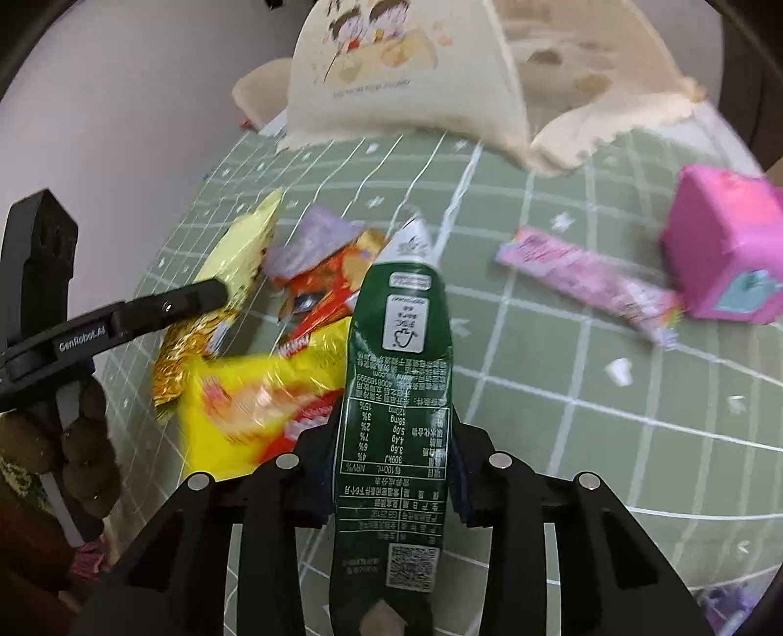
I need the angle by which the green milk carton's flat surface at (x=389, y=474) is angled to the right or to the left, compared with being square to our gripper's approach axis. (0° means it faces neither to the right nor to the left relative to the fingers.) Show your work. Normal (right, down, forward): (0.05, -0.45, -0.89)
Fingers: (0.00, -0.22, 0.97)
Result: right by 3°
